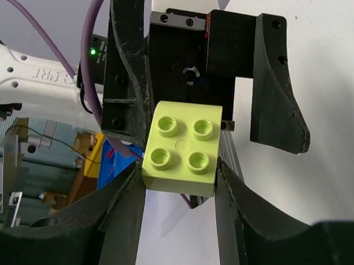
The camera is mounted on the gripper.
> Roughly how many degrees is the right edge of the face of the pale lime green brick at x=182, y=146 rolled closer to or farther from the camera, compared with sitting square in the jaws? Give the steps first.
Normal (right, down, forward): (-0.04, -0.44, -0.90)
Line between the fingertips: (1.00, 0.01, -0.06)
Result: 1° farther
